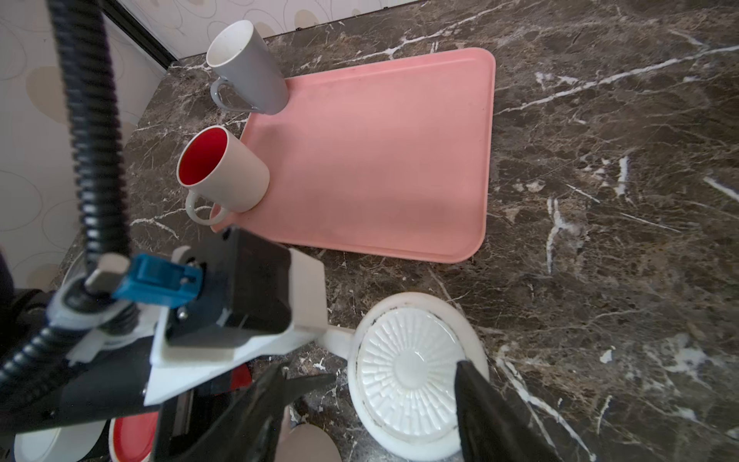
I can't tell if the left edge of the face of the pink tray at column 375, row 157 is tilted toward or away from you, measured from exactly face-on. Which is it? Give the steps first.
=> Normal (right, down, forward): x=-0.33, y=-0.35, z=-0.88
Result: away from me
